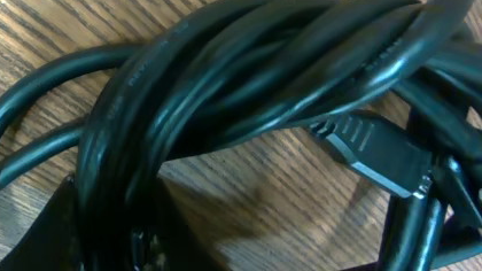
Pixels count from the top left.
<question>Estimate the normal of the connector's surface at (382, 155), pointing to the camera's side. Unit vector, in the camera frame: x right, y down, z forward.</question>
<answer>(0.39, 0.28, -0.88)</answer>
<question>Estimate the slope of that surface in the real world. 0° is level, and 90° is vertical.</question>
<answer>18 degrees</answer>
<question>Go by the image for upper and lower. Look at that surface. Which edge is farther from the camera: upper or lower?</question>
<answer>the lower edge</answer>
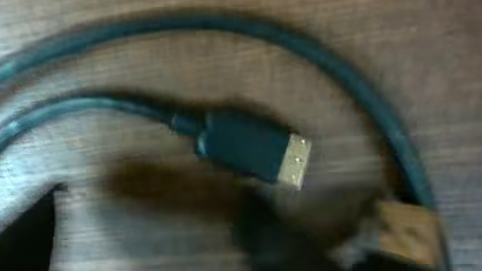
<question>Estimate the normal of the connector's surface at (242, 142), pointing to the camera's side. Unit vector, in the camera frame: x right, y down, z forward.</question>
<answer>(0.14, 0.14, -0.98)</answer>
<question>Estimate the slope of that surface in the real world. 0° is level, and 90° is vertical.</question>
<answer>4 degrees</answer>
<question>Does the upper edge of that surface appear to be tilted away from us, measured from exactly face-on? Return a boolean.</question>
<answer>false</answer>
